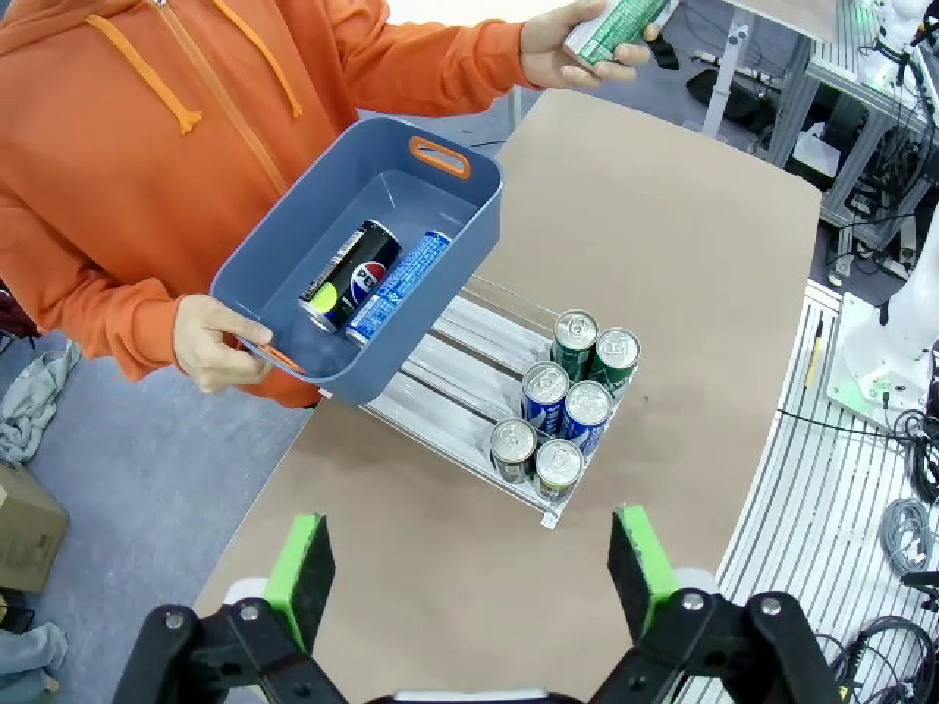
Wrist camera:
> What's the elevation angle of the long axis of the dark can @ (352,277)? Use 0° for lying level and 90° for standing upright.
6°
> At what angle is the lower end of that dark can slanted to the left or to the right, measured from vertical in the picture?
40° left
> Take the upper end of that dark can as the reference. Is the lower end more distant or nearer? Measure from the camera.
nearer
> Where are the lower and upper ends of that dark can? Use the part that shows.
(315,322) and (390,232)
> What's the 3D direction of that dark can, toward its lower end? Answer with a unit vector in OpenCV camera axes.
(-0.59, 0.78, -0.19)
